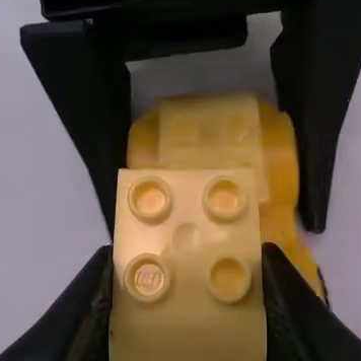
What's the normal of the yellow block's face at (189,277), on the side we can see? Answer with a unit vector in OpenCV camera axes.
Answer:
[-0.02, -0.19, -0.98]
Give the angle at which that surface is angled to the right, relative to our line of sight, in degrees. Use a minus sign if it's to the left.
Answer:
0
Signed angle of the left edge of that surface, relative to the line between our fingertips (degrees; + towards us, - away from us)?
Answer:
0
